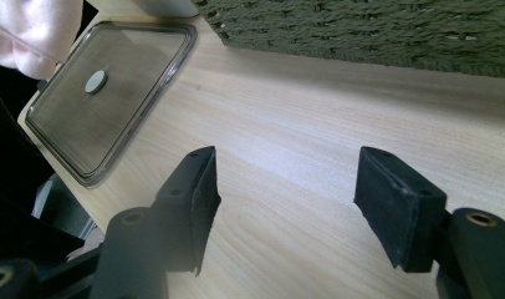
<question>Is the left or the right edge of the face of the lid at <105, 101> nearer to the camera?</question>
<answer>the right edge</answer>
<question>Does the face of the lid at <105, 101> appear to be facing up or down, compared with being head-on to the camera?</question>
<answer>up</answer>
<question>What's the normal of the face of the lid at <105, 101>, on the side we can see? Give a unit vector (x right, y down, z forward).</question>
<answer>[-0.49, -0.43, -0.76]</answer>
